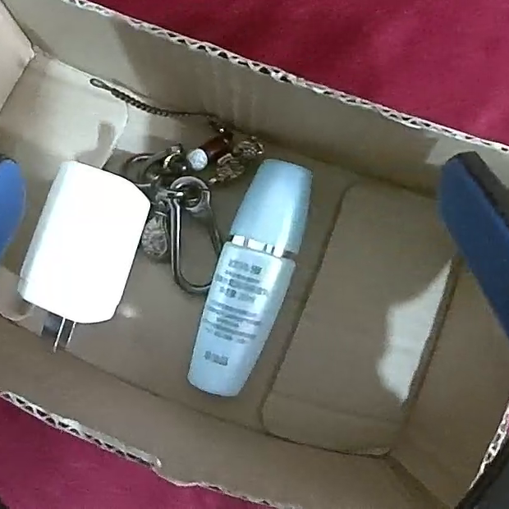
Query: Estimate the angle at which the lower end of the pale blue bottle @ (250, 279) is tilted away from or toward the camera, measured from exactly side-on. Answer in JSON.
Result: {"direction": "away", "degrees": 3}
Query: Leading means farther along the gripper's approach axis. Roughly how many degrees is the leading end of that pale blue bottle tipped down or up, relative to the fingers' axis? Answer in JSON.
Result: {"direction": "up", "degrees": 48}
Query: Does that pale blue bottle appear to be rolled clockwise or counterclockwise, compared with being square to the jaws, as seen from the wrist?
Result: clockwise
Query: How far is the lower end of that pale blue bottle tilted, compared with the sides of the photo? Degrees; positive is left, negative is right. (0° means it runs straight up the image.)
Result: 16
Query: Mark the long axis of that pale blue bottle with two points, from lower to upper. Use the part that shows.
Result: (215, 395) and (282, 161)
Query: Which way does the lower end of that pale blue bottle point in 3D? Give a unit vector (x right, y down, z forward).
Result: [-0.26, 0.97, -0.01]
